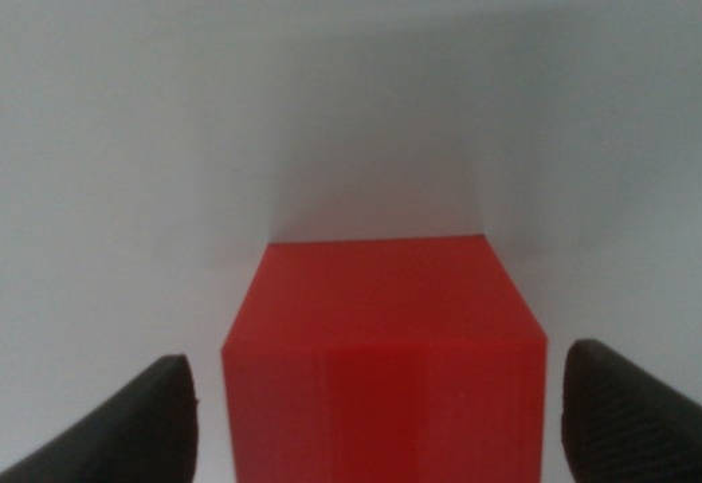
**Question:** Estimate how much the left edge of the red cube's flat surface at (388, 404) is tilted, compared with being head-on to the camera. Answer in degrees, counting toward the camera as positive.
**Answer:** 4

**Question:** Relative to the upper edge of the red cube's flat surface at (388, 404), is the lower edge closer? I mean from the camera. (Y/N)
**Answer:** N

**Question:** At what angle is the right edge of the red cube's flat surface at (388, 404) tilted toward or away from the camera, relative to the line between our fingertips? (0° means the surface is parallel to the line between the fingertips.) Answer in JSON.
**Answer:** {"direction": "away", "degrees": 1}

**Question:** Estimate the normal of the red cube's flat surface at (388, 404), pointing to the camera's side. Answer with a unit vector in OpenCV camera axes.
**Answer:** [0.00, 0.26, -0.97]

